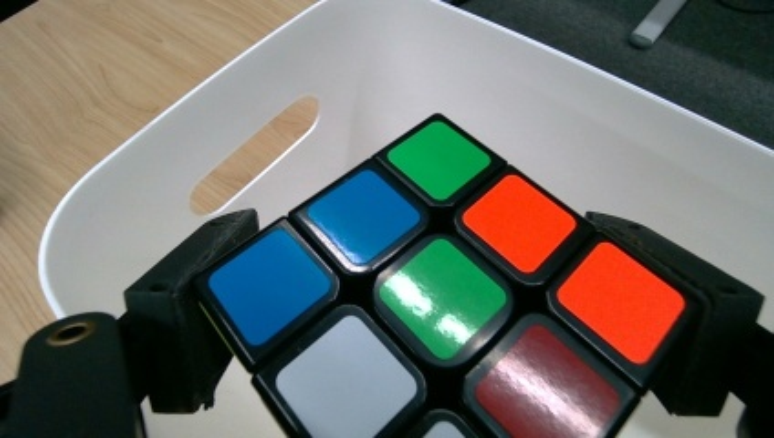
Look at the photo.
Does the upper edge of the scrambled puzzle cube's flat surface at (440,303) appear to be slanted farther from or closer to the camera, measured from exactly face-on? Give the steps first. Normal (right, down, forward): x=-0.02, y=-0.48, z=-0.88
Result: Farther
